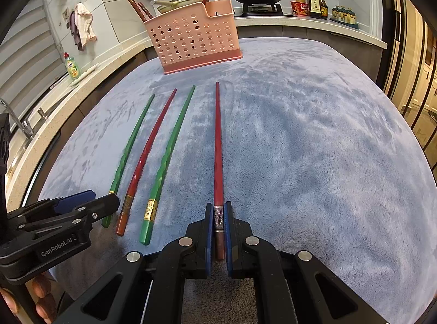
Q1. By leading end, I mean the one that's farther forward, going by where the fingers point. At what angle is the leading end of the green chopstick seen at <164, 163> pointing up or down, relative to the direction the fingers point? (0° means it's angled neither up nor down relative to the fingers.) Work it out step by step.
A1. Ends: upper <194, 85>; lower <143, 244>
Axis, lower to upper (right, down, forward): (0.09, -0.80, 0.60)
Fingers: (0.00, -0.23, 0.97)
Result: 40 degrees up

